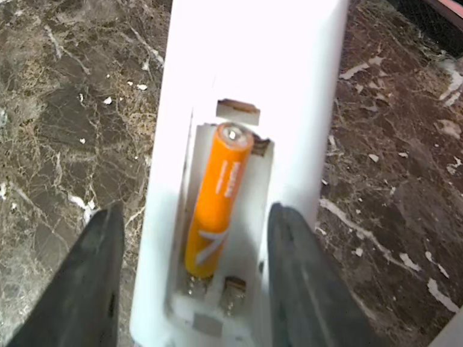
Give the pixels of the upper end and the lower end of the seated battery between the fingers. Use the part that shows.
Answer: 237,125 and 194,277
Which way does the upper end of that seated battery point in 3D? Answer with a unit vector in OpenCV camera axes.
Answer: x=0.27, y=-0.79, z=-0.54
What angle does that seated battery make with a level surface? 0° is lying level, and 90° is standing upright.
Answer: 50°
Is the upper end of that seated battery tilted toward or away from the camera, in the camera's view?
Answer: toward
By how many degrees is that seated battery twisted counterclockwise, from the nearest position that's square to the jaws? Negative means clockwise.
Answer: -14
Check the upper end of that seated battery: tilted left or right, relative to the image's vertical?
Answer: right
